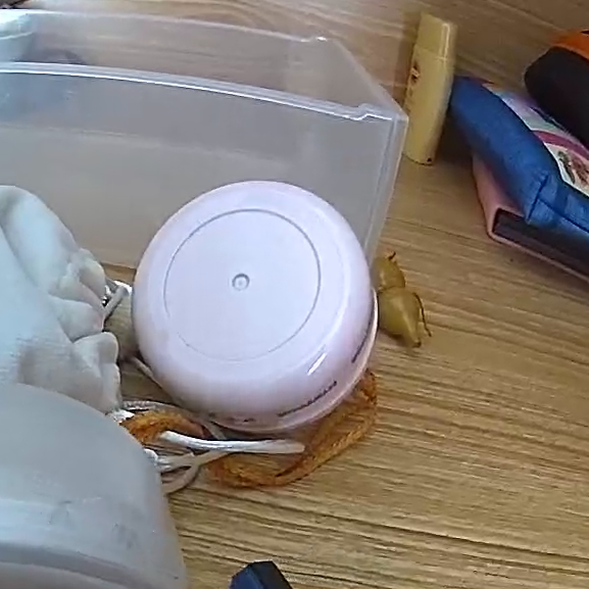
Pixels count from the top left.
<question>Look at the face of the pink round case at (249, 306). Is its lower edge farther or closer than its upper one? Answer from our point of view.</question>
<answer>closer</answer>
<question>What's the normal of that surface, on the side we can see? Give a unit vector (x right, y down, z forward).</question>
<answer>(0.00, -0.32, -0.95)</answer>
